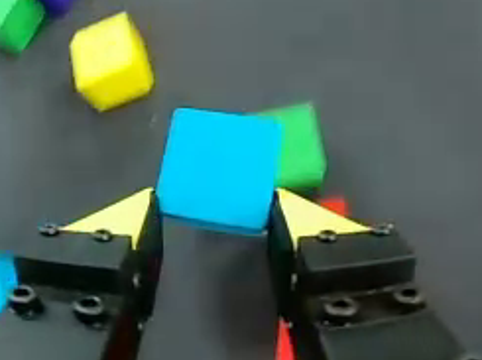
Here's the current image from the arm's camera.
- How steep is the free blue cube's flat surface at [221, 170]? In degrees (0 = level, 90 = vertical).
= 8 degrees
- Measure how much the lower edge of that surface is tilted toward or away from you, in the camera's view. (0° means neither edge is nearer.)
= 12 degrees toward me
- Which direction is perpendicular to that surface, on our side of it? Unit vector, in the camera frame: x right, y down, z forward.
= x=0.02, y=-0.18, z=-0.98
